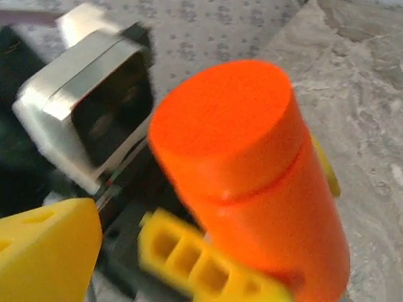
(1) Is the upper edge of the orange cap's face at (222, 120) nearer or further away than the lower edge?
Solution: further away
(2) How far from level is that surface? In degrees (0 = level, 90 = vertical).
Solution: 18°
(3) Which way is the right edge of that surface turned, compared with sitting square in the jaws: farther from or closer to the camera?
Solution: closer
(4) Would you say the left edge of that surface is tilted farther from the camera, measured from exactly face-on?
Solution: yep
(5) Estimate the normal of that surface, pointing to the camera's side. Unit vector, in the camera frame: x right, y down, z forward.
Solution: x=-0.34, y=-0.63, z=-0.70
